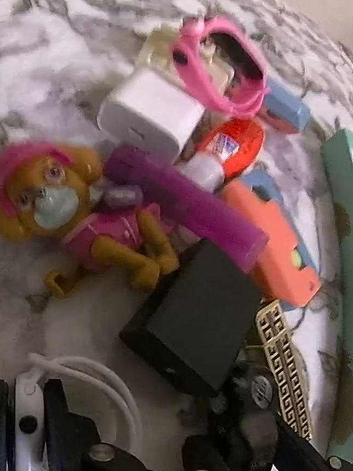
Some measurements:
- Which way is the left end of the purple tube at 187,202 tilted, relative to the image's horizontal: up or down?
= up
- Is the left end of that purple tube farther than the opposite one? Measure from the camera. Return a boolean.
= true
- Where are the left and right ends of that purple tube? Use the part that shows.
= 110,153 and 258,257
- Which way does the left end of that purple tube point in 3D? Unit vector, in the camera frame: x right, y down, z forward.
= (-0.81, -0.58, 0.10)
